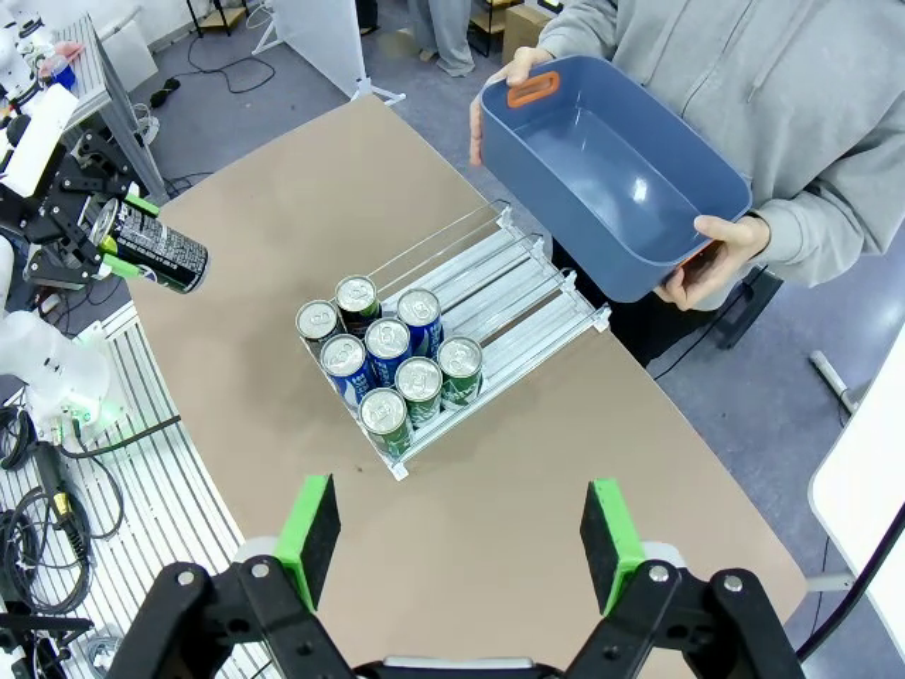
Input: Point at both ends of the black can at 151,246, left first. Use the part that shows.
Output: 99,214 and 204,278
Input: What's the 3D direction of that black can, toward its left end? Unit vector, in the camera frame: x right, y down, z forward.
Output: [-0.44, -0.36, -0.82]
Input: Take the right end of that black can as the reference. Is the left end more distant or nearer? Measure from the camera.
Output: nearer
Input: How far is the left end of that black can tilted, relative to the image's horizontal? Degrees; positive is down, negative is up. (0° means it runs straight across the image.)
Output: -31
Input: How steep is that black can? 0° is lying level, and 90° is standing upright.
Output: 63 deg
